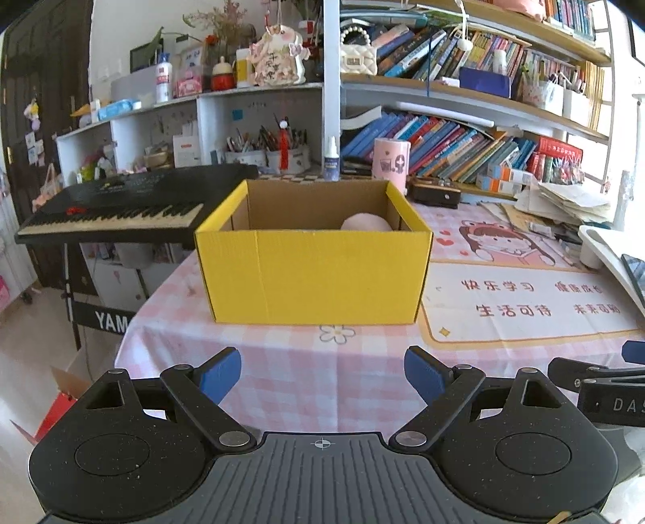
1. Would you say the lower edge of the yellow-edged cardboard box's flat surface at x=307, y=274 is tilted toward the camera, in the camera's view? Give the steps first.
Normal (right, down, forward): (0.00, 0.50, -0.87)
Result: No.
